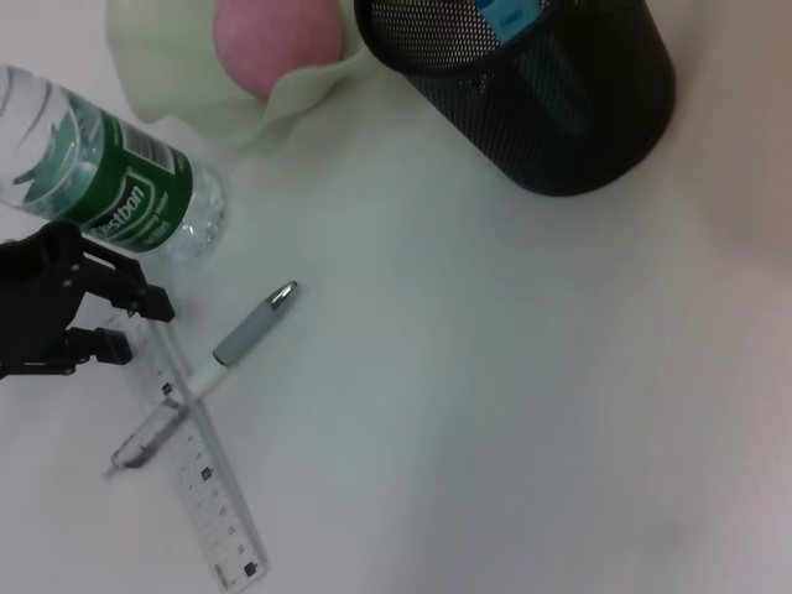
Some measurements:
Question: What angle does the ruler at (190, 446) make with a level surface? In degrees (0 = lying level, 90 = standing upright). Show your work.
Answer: Ends: lower (248, 587); upper (133, 310)
Axis, upper to lower (right, down, forward): [0.48, 0.70, -0.52]
Up: [-0.52, -0.25, -0.81]
Result: 0°.

